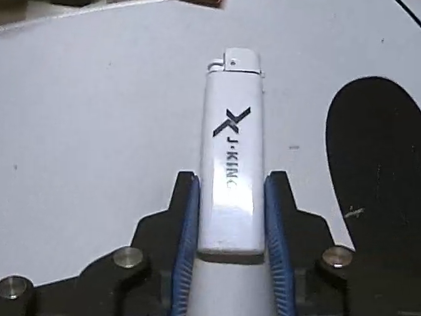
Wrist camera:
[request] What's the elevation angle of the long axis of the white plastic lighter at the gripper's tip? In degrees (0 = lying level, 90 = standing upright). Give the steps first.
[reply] Ends: upper (232,48); lower (234,256)
Axis, lower to upper (right, down, forward): x=0.02, y=-0.90, z=0.44
Up: x=0.12, y=-0.42, z=-0.90
Result: 1 deg
